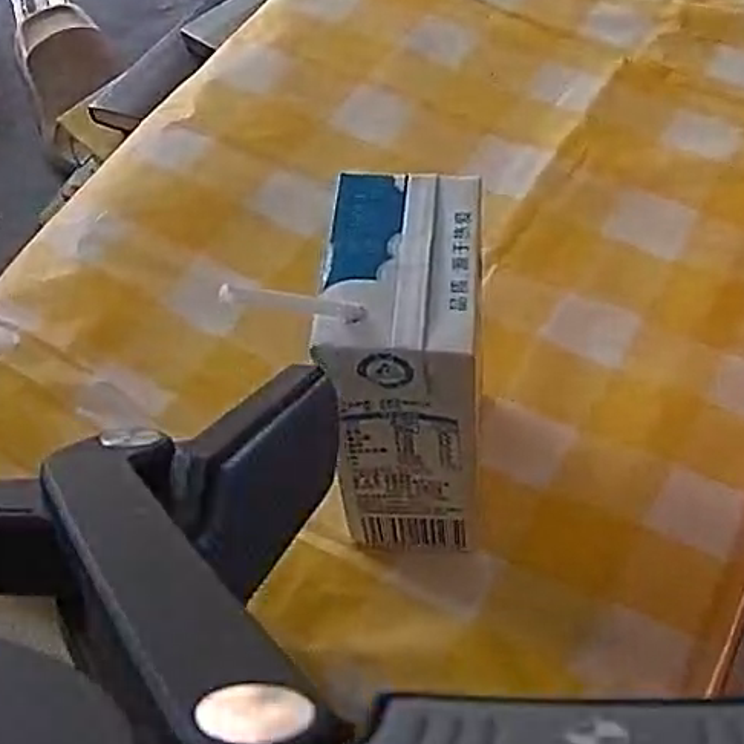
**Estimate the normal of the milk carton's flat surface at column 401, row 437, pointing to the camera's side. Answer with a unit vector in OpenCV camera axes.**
x=-0.10, y=0.80, z=-0.60

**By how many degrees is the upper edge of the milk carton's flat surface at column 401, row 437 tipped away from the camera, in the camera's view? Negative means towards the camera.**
-56

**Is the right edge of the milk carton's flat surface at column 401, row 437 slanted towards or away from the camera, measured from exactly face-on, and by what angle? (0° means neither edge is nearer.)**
Towards by 9 degrees

